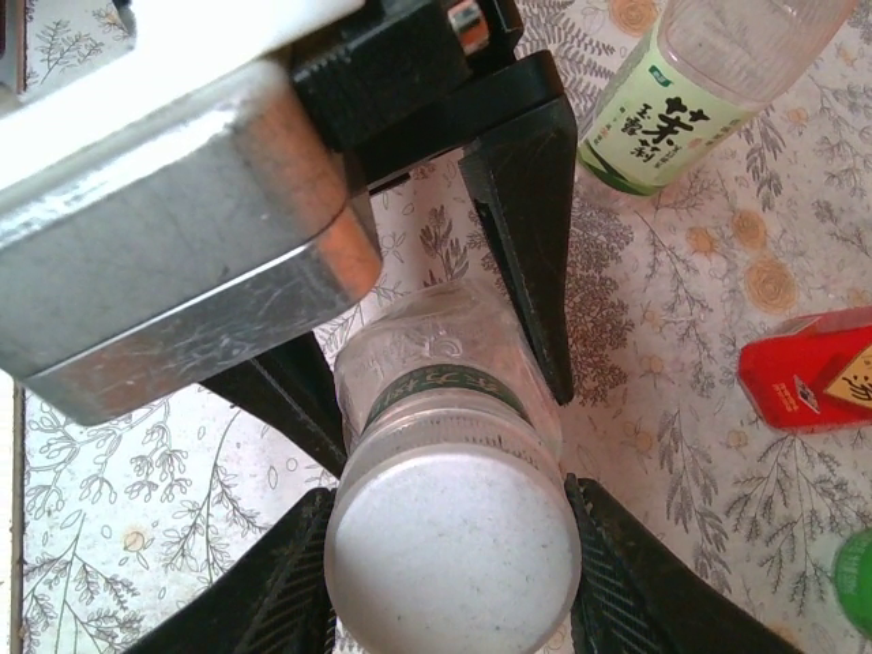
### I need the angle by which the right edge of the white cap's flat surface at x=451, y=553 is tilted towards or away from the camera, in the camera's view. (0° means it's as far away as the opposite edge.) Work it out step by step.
Normal (right, down, forward): x=0.00, y=0.10, z=-1.00
Result: Away by 2°.

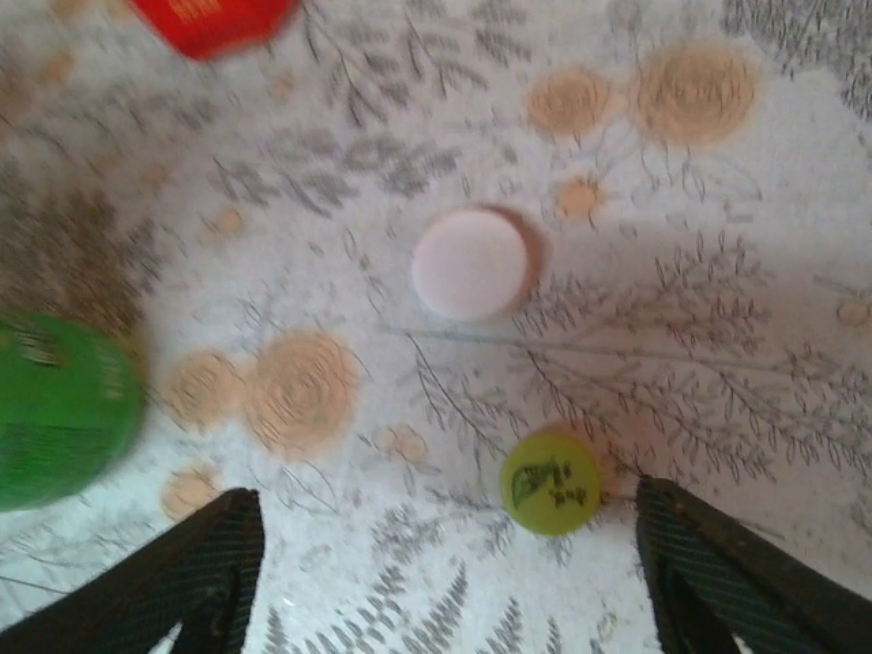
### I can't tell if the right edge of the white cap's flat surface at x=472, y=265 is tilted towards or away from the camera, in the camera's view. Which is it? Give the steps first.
Normal (right, down, forward): x=-0.23, y=-0.22, z=-0.95
Result: Towards.

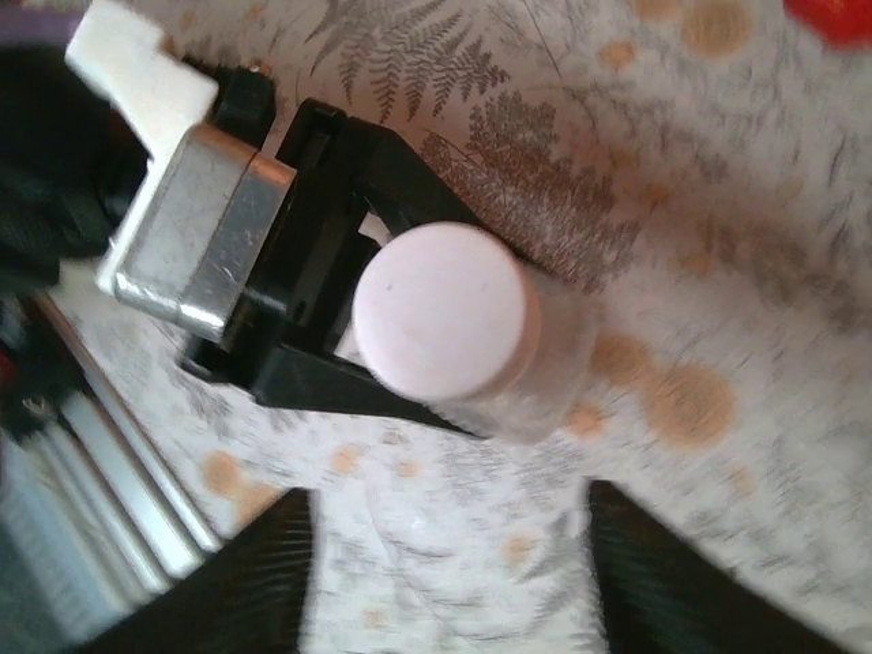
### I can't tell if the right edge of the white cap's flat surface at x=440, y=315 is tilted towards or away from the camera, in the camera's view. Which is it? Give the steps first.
Normal (right, down, forward): x=-0.22, y=-0.11, z=-0.97
Result: Towards.

